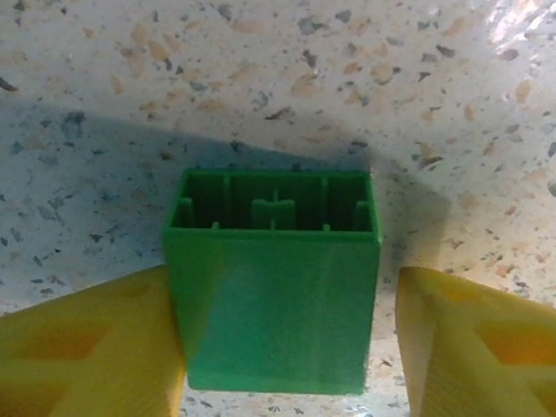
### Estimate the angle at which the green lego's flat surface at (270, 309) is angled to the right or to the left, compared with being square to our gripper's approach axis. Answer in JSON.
{"direction": "left", "degrees": 1}

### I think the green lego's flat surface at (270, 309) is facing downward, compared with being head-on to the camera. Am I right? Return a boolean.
True

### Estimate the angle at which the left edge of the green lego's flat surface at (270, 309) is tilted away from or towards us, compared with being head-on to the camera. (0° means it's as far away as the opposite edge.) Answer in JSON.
{"direction": "away", "degrees": 6}

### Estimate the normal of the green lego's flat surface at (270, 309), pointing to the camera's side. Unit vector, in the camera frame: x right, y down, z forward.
x=-0.06, y=0.61, z=-0.79

